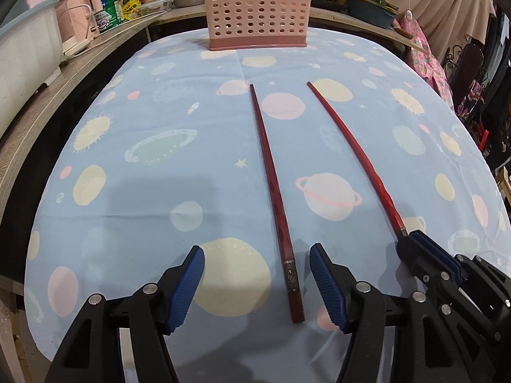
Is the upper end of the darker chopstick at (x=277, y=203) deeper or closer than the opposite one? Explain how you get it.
Ends: upper (x=251, y=84); lower (x=298, y=322)
Axis, lower to upper (right, down, forward): x=-0.13, y=-0.85, z=0.51
Result: Deeper.

